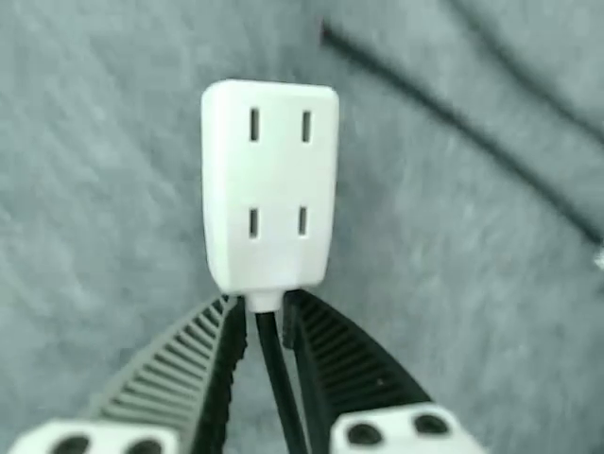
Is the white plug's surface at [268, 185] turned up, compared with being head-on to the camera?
no

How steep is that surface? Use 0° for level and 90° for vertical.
10 degrees

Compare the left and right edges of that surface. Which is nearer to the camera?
the left edge

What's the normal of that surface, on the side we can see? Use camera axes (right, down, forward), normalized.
(0.29, 0.24, -0.93)

